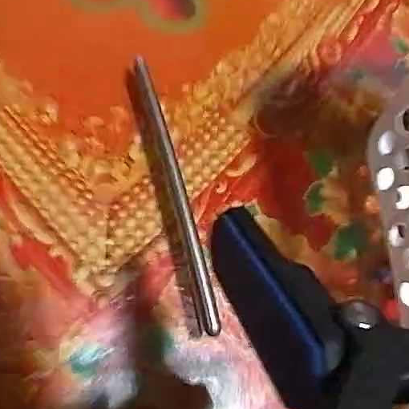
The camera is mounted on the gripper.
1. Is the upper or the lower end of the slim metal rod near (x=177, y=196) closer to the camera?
Lower.
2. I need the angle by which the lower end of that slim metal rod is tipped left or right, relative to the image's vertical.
Right by 16 deg.
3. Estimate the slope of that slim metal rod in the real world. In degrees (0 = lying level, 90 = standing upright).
2 deg.
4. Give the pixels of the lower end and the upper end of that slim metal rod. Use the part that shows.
(x=214, y=335) and (x=134, y=58)
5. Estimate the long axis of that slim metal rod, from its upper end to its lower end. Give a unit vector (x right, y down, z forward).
[0.30, 0.92, -0.24]
